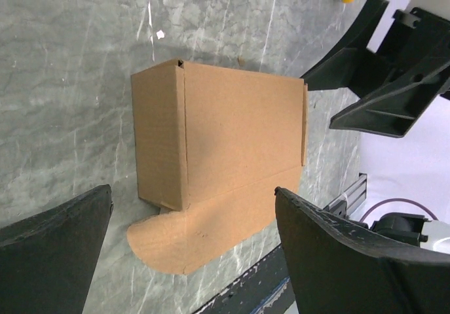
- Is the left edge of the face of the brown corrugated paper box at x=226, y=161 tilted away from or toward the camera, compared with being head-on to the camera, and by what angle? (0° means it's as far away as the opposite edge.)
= toward the camera by 52°
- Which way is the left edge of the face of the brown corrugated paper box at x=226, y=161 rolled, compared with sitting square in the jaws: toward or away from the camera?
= toward the camera
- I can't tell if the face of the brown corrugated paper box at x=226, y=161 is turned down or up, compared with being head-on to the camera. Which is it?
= down
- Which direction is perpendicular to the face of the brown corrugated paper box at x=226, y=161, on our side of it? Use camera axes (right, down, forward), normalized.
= (0.78, 0.10, -0.61)
